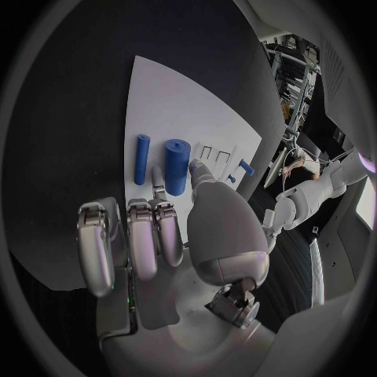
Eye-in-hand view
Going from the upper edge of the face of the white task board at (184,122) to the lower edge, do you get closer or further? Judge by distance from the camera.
Further.
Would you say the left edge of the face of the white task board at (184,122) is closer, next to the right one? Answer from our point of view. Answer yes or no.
Yes.
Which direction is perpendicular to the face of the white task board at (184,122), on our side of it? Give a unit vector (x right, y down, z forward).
[0.54, 0.60, -0.59]
